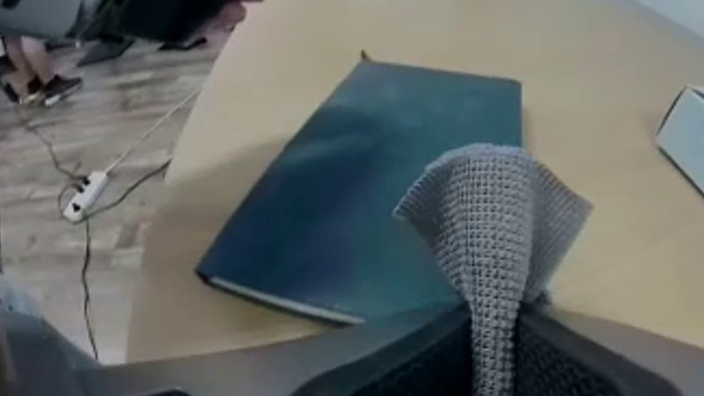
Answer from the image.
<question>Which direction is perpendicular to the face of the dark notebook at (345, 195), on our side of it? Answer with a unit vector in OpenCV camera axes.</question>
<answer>x=-0.14, y=-0.66, z=-0.74</answer>
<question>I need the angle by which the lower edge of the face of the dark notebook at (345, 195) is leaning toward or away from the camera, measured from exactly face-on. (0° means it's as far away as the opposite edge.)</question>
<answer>42° toward the camera</answer>
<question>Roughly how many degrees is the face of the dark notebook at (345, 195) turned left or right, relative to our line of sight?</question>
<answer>11° left</answer>
